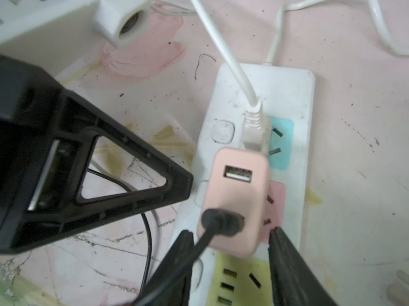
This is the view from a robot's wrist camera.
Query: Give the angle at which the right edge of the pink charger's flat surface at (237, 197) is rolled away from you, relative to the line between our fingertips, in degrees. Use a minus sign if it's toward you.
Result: -9
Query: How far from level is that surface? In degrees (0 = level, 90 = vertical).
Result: 3 degrees
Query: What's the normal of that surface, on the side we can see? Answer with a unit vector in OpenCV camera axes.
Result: (-0.27, -0.22, -0.94)
